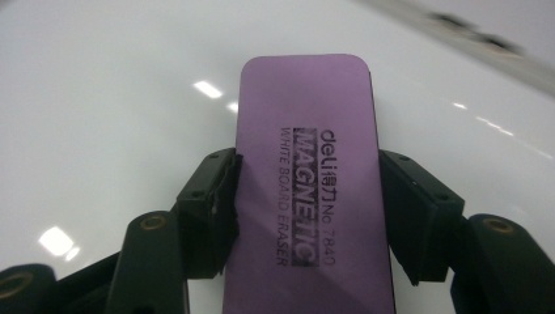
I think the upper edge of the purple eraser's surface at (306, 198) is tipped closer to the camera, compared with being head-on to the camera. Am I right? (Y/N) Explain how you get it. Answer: Normal (right, down, forward): [-0.06, -0.31, -0.95]
Result: N
